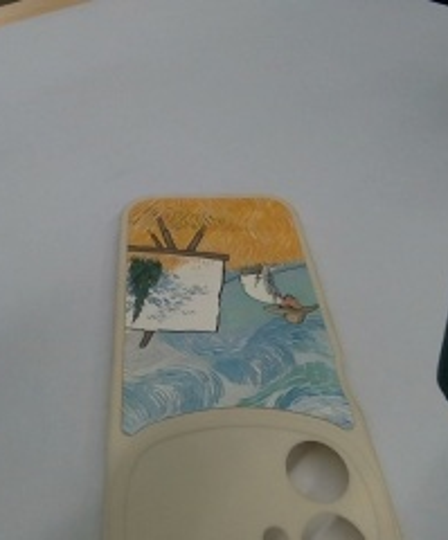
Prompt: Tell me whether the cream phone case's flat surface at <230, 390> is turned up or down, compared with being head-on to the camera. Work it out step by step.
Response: Normal (right, down, forward): x=0.10, y=-0.67, z=-0.74
Result: up

